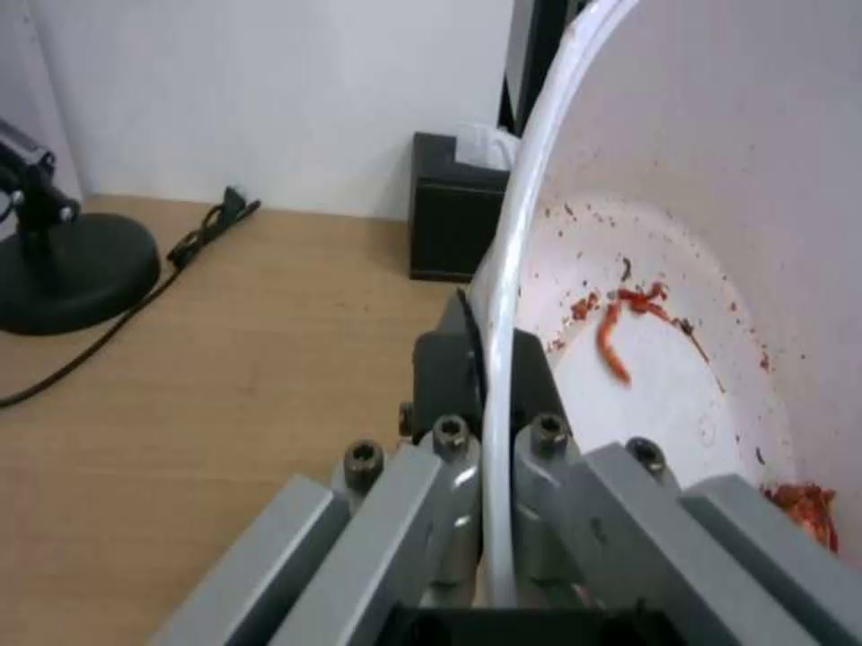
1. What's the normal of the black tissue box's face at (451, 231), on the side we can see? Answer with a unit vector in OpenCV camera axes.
[0.08, 0.58, -0.81]
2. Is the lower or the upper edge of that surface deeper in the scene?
The lower edge
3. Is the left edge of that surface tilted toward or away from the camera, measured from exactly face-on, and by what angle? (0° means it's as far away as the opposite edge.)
Toward the camera by 7°
